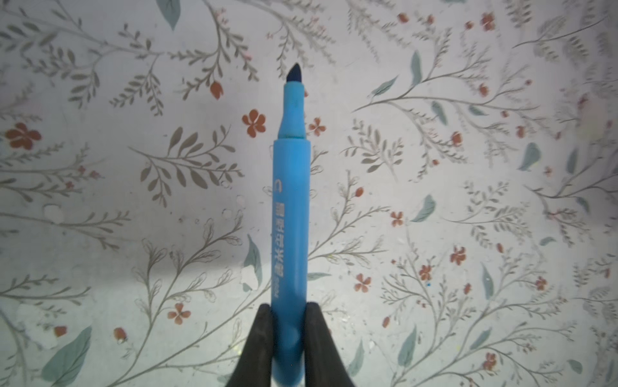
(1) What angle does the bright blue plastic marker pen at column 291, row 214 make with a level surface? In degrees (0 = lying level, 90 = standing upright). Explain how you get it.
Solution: Ends: lower column 287, row 386; upper column 293, row 63
Axis, upper to lower (right, down, forward): [-0.02, 1.00, 0.04]
Up: [0.30, -0.01, -0.95]
Result: 3 deg
